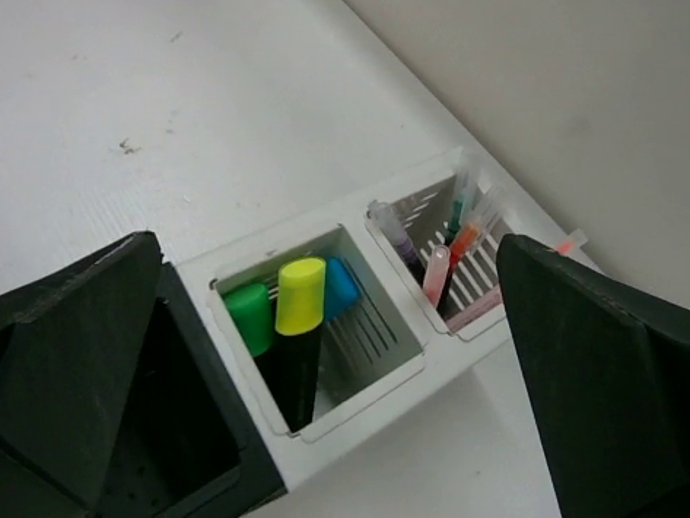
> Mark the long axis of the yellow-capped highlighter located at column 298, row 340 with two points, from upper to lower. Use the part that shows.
column 304, row 256 and column 292, row 431
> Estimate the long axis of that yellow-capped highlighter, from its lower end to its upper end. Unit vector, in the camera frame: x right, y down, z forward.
[0.09, -0.87, -0.49]
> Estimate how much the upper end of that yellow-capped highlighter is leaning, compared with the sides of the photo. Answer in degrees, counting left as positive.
-4
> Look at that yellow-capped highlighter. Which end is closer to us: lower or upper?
The upper end.
